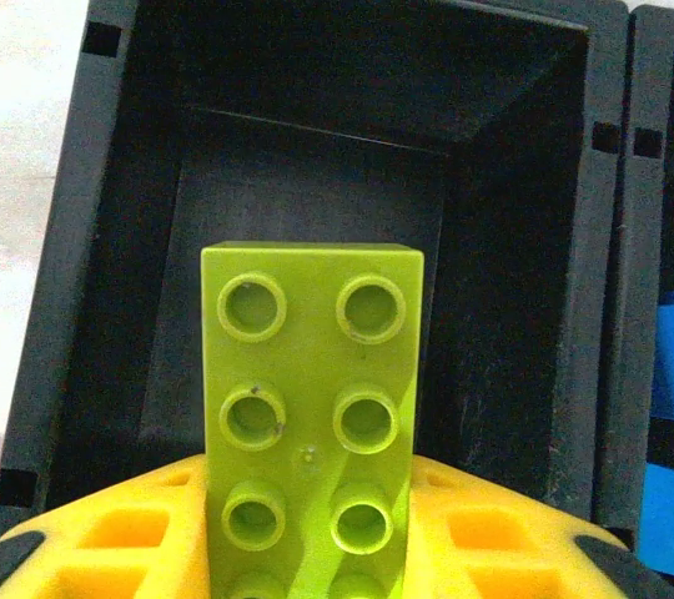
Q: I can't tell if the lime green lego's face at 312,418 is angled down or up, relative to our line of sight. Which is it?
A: down
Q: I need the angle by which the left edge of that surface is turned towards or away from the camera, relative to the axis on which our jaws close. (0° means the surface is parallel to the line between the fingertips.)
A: 2° towards the camera
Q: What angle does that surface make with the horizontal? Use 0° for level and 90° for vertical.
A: 12°
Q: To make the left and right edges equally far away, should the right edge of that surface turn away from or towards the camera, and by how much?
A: turn it 3° towards the camera
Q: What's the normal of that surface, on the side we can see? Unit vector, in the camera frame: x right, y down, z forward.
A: [0.09, 0.12, -0.99]
